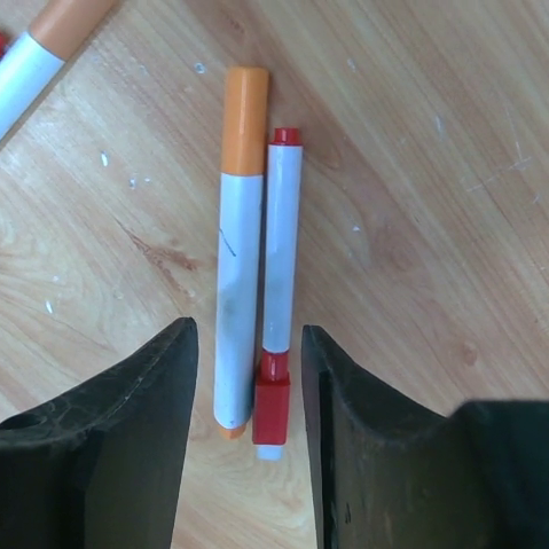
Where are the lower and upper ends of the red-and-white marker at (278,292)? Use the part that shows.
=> (268,460) and (288,128)
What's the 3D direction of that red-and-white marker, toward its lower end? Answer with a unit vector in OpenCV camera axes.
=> [-0.06, 0.96, 0.28]
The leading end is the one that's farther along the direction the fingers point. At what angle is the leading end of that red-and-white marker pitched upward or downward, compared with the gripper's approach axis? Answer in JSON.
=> {"direction": "up", "degrees": 56}
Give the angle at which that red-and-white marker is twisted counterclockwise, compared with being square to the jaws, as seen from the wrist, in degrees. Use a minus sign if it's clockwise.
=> -4
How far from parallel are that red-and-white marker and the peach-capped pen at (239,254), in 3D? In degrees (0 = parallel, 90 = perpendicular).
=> 2°
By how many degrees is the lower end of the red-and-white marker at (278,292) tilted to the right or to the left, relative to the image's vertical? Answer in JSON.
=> {"direction": "left", "degrees": 3}
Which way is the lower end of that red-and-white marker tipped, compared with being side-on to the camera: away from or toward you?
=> away
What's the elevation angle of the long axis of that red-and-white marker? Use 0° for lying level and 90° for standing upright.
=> 2°
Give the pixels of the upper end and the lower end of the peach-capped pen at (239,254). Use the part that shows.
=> (246,66) and (231,438)
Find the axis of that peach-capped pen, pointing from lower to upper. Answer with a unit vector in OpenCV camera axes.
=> [0.06, -0.95, -0.31]
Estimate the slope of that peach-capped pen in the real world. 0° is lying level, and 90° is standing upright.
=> 0°
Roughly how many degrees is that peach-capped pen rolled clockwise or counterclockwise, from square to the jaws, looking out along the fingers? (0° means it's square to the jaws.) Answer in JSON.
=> {"direction": "CW", "degrees": 5}
